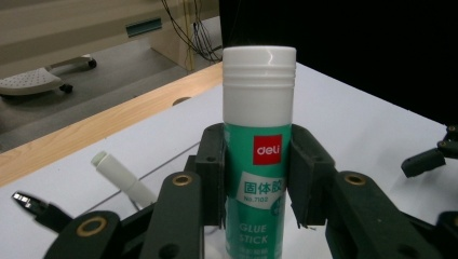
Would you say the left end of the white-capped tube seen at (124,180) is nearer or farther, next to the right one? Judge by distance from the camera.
nearer
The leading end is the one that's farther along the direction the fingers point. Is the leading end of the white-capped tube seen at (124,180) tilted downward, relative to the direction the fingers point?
yep
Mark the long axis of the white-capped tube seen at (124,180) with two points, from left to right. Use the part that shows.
(96,155) and (152,204)
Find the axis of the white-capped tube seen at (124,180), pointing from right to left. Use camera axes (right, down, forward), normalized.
(-0.49, -0.72, -0.49)
